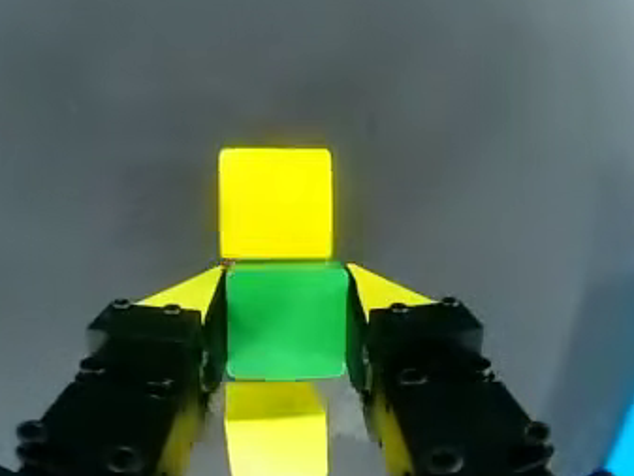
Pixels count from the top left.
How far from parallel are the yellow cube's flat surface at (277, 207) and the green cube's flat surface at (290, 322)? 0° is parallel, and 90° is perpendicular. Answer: 5 degrees
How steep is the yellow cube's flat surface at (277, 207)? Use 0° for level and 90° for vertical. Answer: 7 degrees
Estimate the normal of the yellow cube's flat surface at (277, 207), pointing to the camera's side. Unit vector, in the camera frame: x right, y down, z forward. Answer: [0.05, 0.08, -1.00]
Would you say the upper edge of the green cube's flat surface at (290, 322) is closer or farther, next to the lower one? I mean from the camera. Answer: closer
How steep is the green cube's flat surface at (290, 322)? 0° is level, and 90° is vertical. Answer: 5 degrees
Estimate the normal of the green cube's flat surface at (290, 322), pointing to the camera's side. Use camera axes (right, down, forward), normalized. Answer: [0.10, 0.15, -0.98]
